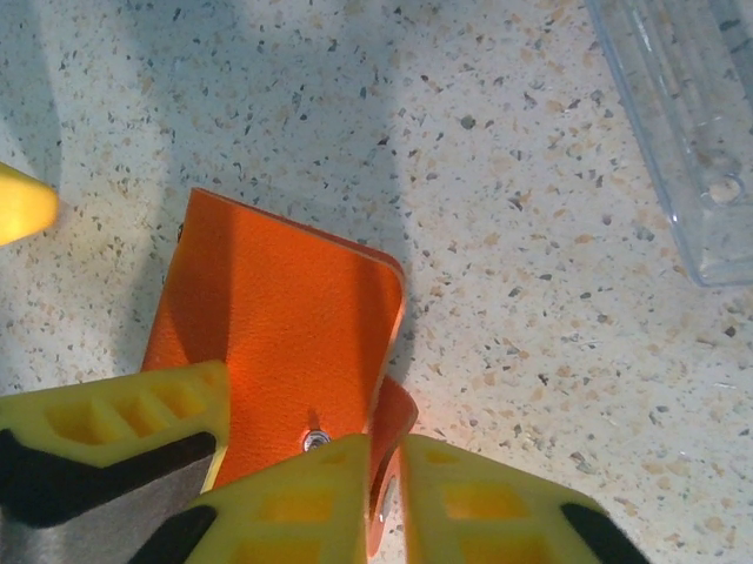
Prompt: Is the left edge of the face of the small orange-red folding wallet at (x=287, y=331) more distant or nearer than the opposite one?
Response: More distant.

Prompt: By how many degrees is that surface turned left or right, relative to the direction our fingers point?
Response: 30° left.

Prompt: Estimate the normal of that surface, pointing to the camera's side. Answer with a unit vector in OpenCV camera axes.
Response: x=-0.46, y=-0.03, z=-0.89

